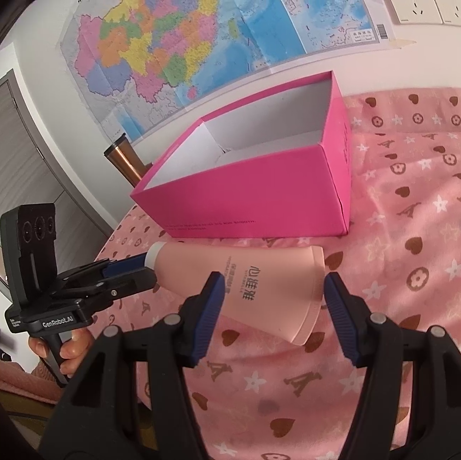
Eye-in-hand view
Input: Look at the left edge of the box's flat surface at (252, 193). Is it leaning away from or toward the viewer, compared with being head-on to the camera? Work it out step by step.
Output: Normal (right, down, forward): (-0.37, 0.80, -0.48)
Result: Away from the viewer
